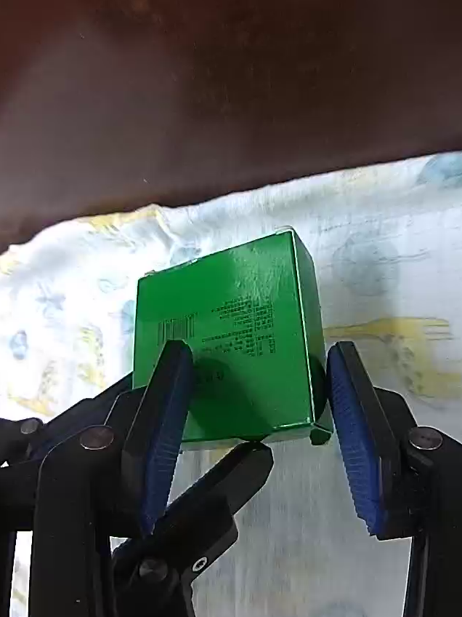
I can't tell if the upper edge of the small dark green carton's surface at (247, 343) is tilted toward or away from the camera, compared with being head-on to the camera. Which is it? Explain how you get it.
Normal (right, down, forward): [-0.46, -0.30, -0.84]
Result: away from the camera
